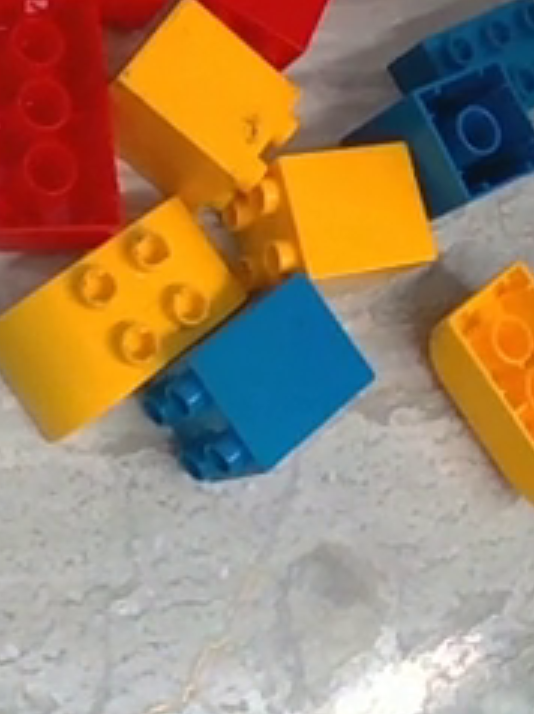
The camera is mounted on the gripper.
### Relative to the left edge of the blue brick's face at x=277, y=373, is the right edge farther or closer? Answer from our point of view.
Farther.

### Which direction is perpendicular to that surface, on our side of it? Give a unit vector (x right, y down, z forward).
(0.42, -0.16, -0.89)

